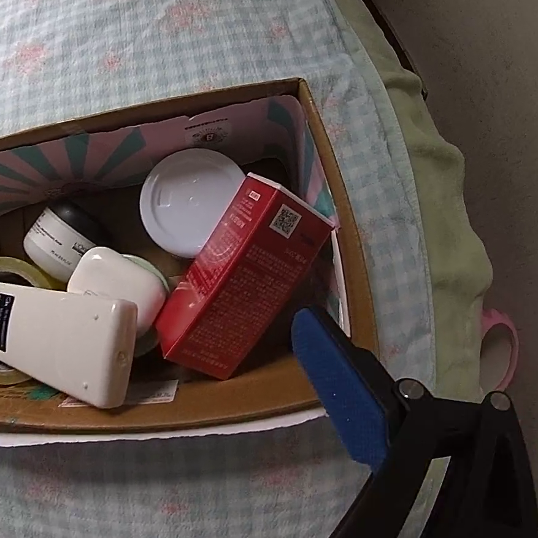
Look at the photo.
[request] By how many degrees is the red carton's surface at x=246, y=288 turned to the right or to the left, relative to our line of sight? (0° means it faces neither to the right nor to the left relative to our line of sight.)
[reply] To the right by 21 deg
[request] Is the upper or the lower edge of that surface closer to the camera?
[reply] The upper edge
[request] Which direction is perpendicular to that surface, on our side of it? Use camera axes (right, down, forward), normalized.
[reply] [0.39, 0.37, -0.85]
